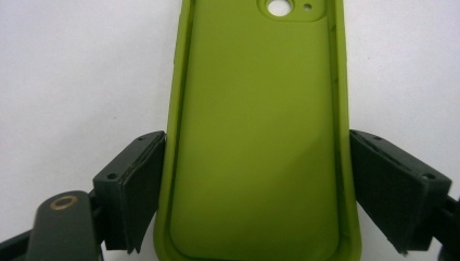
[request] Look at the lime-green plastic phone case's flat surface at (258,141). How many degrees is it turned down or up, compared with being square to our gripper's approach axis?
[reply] 31° up
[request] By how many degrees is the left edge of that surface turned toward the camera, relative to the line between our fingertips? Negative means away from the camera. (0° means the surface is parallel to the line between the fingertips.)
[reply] -2
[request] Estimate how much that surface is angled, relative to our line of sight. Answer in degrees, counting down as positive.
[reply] -10
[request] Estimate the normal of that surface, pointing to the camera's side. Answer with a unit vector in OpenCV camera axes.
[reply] (-0.03, -0.23, -0.97)
